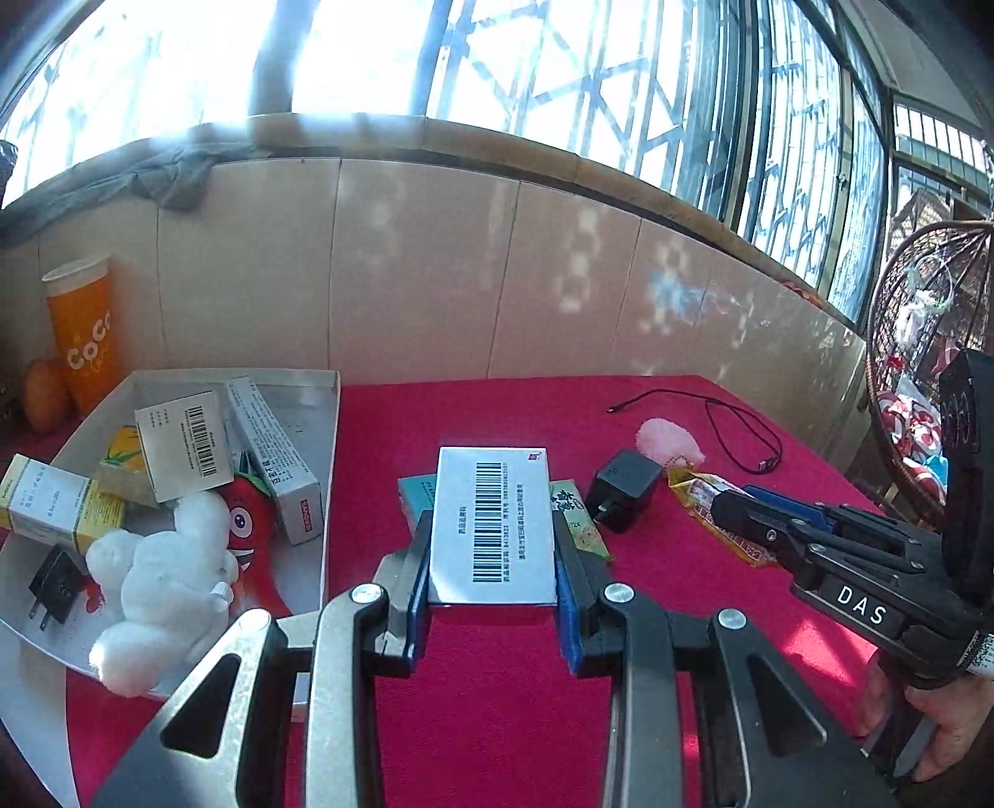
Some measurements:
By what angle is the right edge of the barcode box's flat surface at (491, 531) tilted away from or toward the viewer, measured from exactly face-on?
4° away
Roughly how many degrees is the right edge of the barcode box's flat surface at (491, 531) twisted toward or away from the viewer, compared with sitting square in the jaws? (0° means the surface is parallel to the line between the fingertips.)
3° away
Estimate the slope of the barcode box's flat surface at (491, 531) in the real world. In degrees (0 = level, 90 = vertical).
22°
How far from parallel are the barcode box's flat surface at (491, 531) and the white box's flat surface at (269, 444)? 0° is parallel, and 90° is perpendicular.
24°
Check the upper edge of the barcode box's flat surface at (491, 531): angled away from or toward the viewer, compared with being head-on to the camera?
Away
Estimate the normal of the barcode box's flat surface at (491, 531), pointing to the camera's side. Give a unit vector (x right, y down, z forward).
[0.07, -0.65, -0.76]
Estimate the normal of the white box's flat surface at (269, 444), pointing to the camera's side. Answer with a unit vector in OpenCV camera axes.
[0.20, -0.88, -0.44]
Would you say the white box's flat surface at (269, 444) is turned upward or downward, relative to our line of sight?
Up
